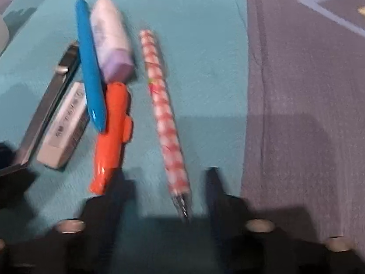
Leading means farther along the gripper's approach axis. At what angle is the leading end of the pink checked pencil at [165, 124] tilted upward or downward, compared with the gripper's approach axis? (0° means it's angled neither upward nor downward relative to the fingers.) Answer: upward by 42°
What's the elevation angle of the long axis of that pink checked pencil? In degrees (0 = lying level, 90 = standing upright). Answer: 1°
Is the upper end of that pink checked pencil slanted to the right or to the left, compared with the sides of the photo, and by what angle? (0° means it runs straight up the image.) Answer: to the left by 12°
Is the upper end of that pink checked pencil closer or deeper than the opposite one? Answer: deeper
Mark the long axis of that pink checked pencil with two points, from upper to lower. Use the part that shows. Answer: [146, 29] and [185, 219]
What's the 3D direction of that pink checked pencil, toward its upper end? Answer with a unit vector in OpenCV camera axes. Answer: x=-0.21, y=-0.88, z=0.43
